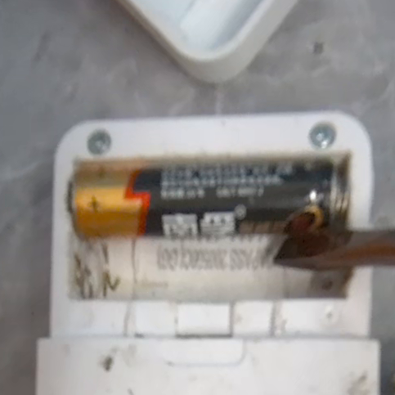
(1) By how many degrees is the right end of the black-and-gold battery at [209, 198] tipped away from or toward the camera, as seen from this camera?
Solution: 7 degrees toward
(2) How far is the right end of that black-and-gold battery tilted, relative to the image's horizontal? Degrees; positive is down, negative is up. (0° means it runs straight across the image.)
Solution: -1
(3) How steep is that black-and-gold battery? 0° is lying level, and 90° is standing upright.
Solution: 3 degrees
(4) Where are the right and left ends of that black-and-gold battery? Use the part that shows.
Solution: [348, 196] and [71, 200]
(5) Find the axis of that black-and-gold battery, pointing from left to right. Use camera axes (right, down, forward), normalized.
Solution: (0.99, -0.01, -0.13)
